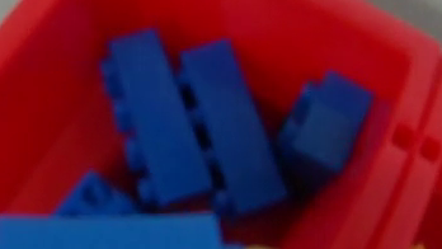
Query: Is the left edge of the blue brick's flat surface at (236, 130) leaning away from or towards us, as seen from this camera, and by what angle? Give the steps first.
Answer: Normal (right, down, forward): [0.08, -0.30, -0.95]
Result: towards us by 6 deg
